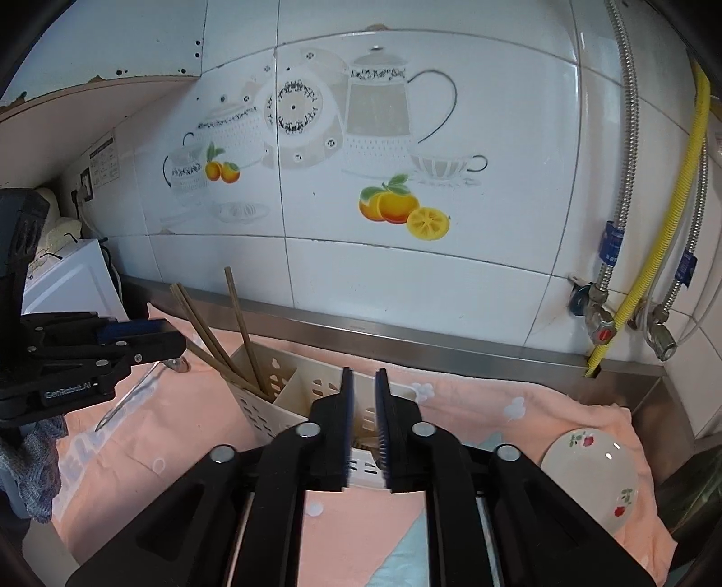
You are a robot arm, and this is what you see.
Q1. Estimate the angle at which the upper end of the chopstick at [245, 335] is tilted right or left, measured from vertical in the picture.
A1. left by 18 degrees

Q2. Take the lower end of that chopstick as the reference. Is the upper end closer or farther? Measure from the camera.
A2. closer

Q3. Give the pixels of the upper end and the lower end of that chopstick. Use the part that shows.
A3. [226, 266] and [269, 402]

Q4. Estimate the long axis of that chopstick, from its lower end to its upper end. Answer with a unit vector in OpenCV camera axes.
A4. [-0.21, -0.96, -0.17]

